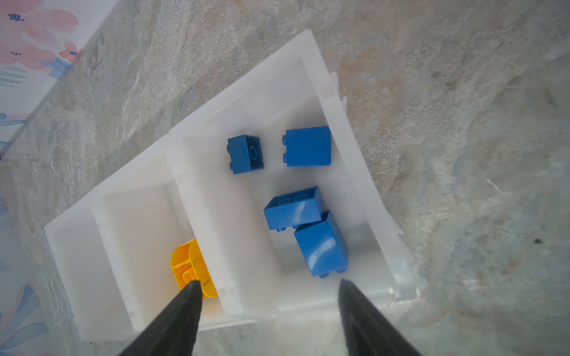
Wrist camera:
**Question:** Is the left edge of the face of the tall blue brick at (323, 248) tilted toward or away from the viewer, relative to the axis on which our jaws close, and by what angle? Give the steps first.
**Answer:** Normal (right, down, forward): [-0.30, 0.10, -0.95]
Line between the fingertips: [1.00, 0.00, 0.08]
Result: 22° away from the viewer

